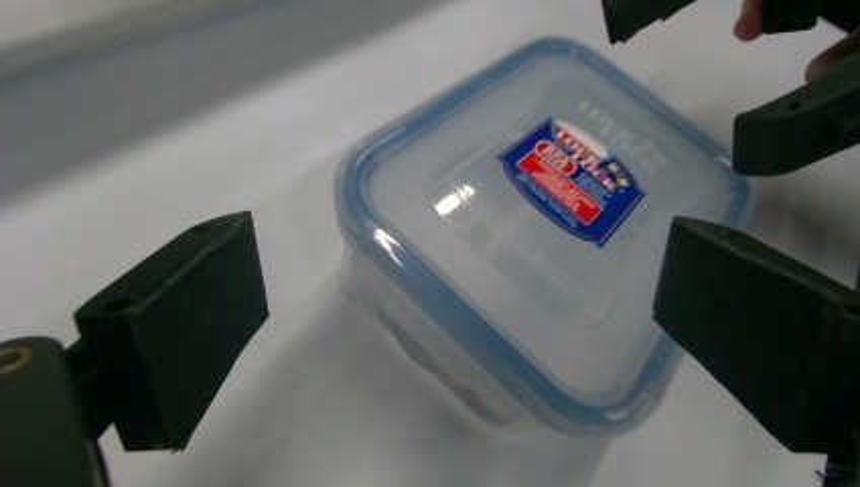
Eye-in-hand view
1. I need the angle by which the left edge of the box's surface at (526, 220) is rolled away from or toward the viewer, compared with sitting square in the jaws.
15 deg toward
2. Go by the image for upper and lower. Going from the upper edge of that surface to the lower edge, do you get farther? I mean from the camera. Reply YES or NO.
NO
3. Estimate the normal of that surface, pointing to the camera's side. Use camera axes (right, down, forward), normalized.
(0.26, -0.49, -0.83)
